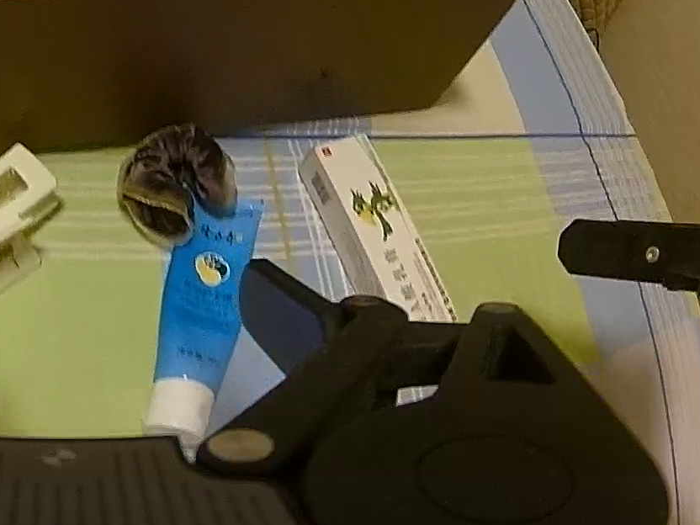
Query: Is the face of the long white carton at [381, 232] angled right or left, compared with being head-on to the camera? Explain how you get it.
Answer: Normal (right, down, forward): (0.43, -0.40, -0.81)
Result: right
